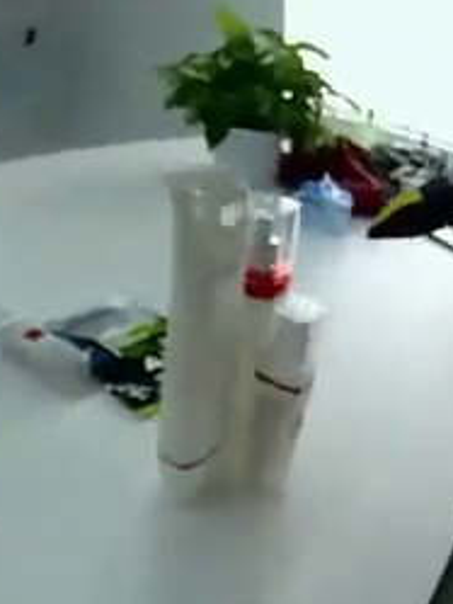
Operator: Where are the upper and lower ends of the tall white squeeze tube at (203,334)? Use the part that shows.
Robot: (213,168) and (182,501)
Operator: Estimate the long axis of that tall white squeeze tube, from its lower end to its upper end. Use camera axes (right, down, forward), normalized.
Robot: [0.11, -0.90, -0.41]
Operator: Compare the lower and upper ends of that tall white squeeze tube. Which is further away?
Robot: lower
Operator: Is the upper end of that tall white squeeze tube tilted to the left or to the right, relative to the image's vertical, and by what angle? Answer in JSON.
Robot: {"direction": "right", "degrees": 5}
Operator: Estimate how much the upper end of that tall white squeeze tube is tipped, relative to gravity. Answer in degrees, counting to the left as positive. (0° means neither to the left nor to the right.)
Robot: 1
